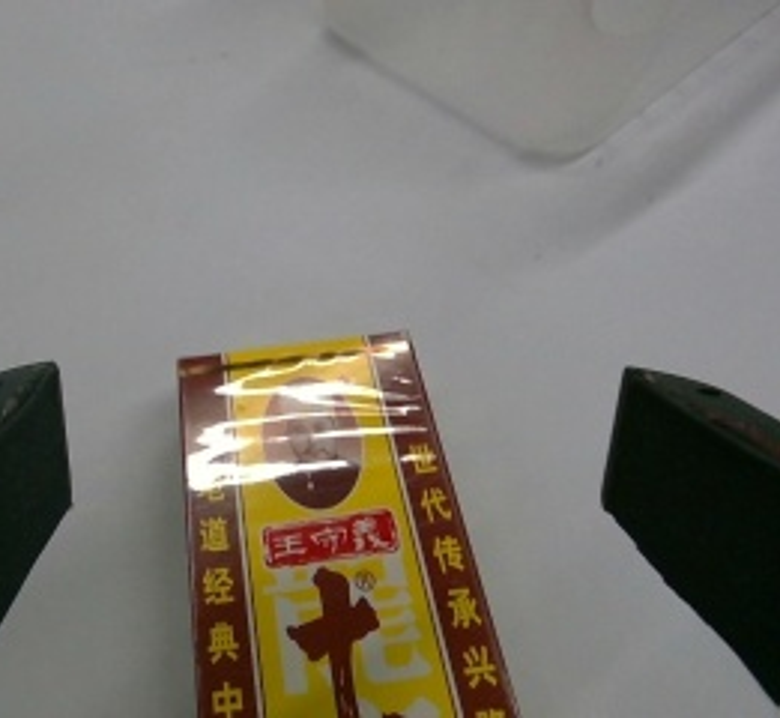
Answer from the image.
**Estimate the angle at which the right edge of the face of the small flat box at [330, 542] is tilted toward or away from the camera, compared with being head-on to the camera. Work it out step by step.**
Normal (right, down, forward): [0.10, -0.58, -0.81]
Result: away from the camera by 2°

